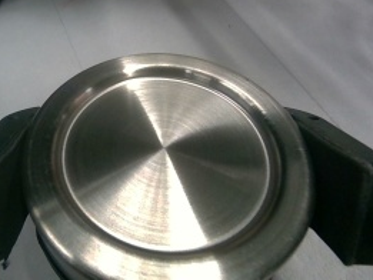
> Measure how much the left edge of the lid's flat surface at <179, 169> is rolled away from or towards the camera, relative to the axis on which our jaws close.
away from the camera by 1°
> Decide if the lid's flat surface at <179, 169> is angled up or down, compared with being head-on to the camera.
up
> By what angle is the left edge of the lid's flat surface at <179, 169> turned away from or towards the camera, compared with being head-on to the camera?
towards the camera by 8°
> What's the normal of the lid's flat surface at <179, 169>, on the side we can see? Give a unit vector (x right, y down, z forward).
(0.14, -0.45, -0.88)
